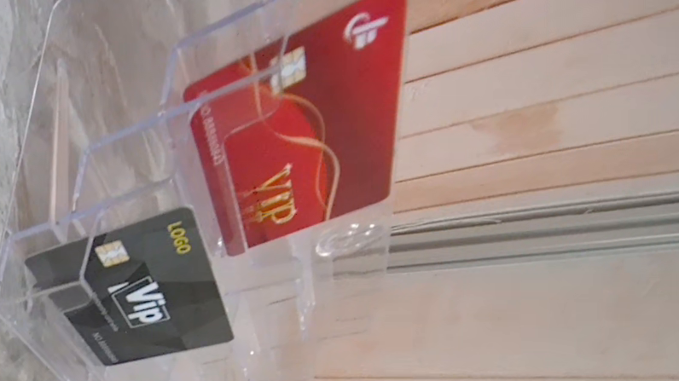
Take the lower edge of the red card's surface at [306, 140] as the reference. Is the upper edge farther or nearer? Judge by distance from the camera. Nearer.
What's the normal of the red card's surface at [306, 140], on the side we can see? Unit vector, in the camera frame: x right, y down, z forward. x=0.26, y=0.78, z=-0.58
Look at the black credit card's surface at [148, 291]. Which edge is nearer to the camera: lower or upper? The upper edge.
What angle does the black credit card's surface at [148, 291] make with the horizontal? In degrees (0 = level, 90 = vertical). 78 degrees.
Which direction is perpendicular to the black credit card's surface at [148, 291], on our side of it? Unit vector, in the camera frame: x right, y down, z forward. x=0.16, y=0.80, z=-0.58
